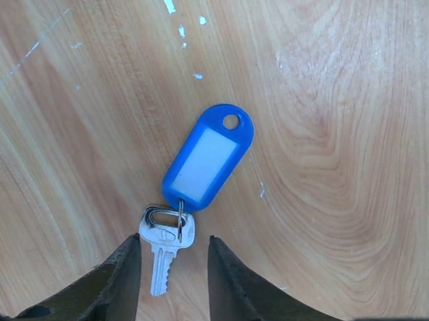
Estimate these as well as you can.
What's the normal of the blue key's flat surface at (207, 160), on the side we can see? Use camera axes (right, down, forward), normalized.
(0.01, 0.34, -0.94)

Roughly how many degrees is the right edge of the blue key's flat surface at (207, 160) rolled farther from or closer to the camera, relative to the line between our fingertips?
5 degrees closer.

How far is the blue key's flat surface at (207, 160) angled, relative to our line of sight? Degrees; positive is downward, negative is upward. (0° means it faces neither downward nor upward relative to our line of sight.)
20

